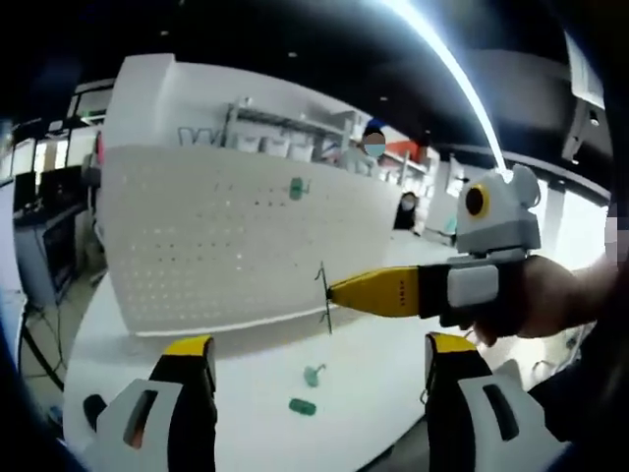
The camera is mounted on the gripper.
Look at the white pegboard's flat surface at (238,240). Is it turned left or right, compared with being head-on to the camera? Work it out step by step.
Normal (right, down, forward): [0.54, 0.31, -0.78]
Result: right
